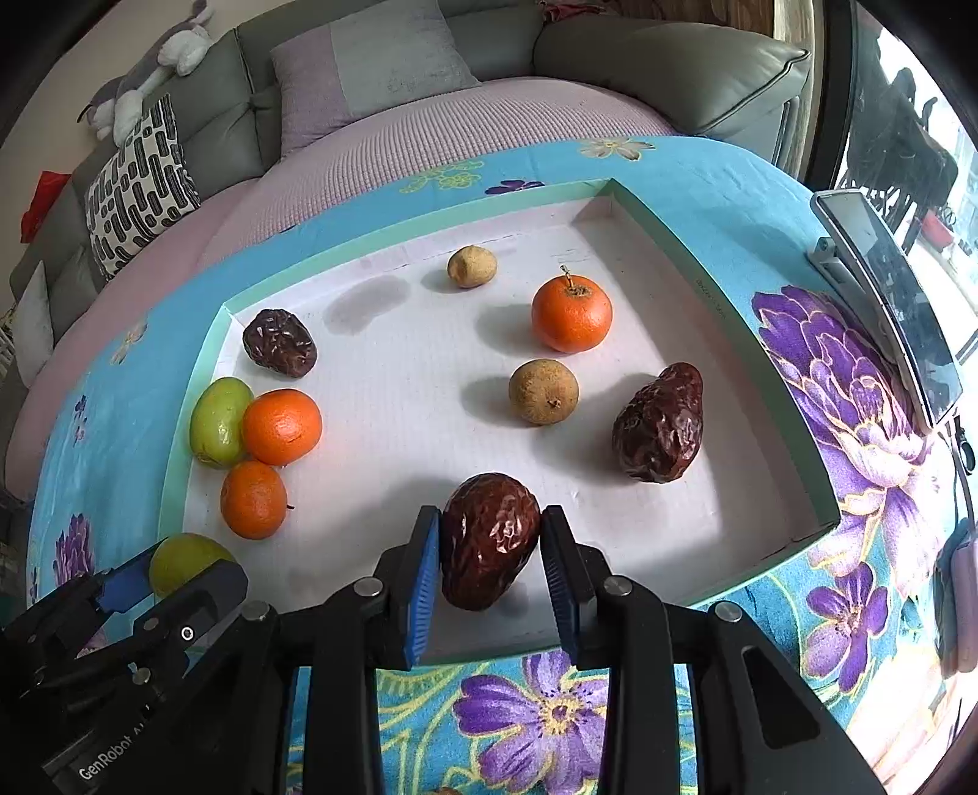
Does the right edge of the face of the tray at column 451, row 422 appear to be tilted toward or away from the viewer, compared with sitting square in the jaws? toward
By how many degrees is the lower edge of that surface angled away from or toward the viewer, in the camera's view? 29 degrees toward
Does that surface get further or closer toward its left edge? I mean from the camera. further
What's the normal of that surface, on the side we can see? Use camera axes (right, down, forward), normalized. [-0.18, -0.53, -0.83]
